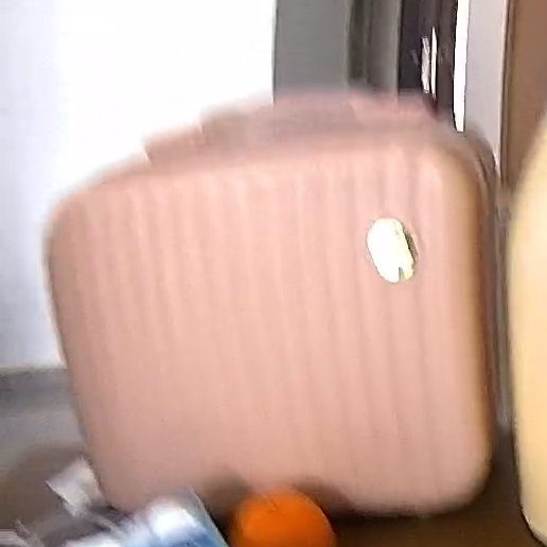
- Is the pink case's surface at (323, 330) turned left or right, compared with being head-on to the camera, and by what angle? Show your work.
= Normal (right, down, forward): x=-0.32, y=0.26, z=-0.91
Result: Left by 15°
